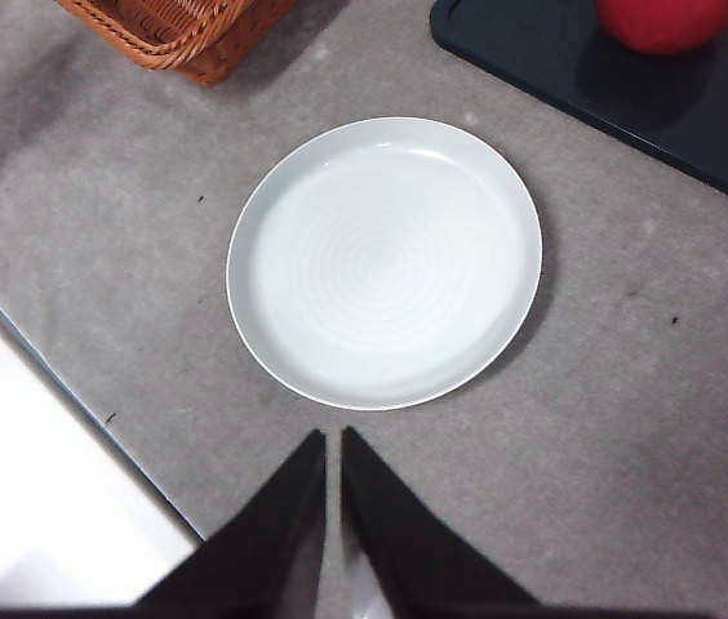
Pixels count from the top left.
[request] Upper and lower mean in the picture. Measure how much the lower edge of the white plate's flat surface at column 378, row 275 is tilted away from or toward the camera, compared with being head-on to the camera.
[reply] 22 degrees toward the camera.
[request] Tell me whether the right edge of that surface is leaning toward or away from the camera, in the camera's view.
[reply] Toward the camera.
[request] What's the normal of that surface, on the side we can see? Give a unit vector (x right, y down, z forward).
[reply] x=-0.20, y=-0.31, z=-0.93
